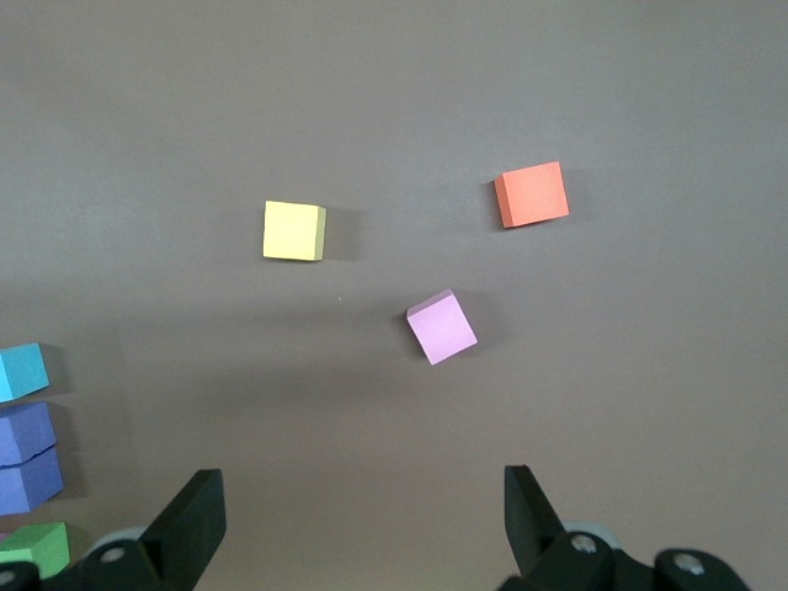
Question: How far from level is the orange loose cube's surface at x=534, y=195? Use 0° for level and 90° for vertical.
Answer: 0°.

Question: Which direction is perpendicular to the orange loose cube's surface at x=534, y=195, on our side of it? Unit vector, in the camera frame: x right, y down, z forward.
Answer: x=-0.05, y=0.11, z=-0.99

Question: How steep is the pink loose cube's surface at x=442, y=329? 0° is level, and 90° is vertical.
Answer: 1°.

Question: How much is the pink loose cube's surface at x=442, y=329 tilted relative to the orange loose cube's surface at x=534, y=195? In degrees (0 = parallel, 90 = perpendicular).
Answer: 1°.

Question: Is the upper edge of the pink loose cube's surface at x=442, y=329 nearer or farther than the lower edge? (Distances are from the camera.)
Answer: Nearer.

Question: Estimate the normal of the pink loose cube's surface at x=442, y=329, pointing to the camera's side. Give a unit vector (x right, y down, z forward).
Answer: x=-0.04, y=0.12, z=-0.99

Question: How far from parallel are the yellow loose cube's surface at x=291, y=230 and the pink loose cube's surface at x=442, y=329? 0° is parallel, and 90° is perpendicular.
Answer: 1°.

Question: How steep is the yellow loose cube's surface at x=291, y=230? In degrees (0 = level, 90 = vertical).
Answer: 1°.

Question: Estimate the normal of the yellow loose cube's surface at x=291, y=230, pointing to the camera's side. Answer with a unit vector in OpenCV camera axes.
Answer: x=-0.05, y=0.13, z=-0.99

